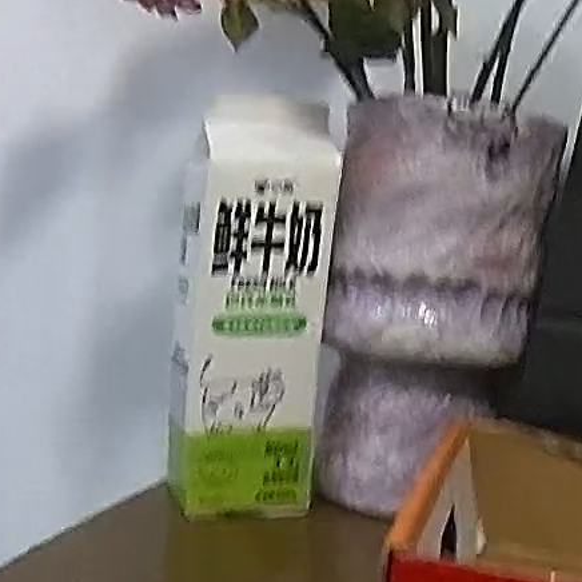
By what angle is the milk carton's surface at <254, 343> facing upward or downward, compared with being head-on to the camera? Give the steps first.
Normal (right, down, forward): (0.25, 0.08, -0.96)
Result: 7° downward
